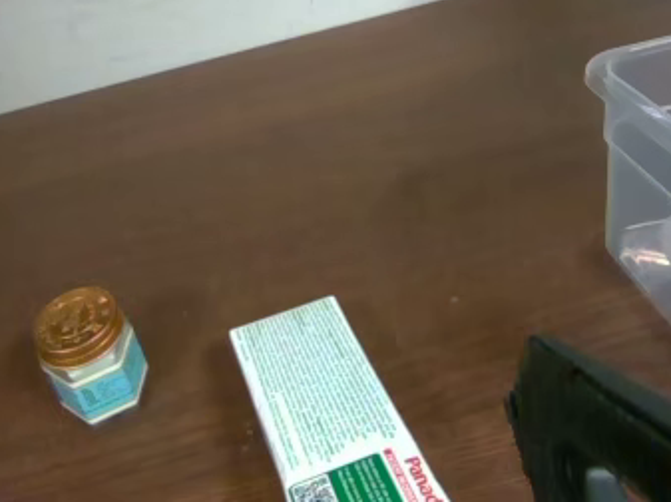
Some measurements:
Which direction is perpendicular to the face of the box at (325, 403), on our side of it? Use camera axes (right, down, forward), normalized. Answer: (-0.13, -0.78, -0.62)
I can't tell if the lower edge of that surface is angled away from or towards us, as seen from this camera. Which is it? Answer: towards us
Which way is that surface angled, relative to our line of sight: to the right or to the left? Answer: to the left
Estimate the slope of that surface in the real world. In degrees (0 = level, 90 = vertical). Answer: 3°
